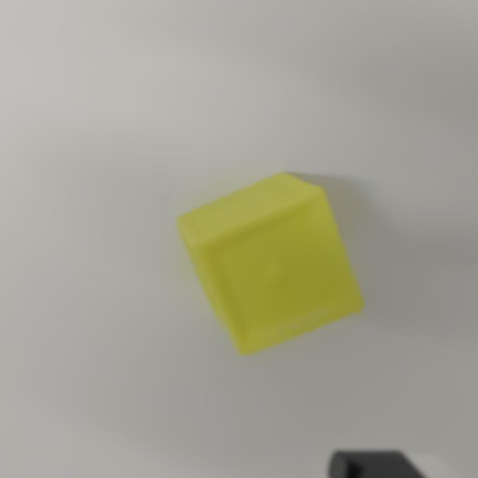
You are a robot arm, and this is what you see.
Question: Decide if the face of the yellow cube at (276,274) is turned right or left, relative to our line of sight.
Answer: right

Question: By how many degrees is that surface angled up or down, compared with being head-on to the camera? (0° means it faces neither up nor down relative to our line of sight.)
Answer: 14° down

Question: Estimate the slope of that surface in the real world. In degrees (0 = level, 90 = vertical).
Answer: 2°

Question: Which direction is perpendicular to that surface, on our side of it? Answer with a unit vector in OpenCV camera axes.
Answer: [0.23, 0.19, -0.95]

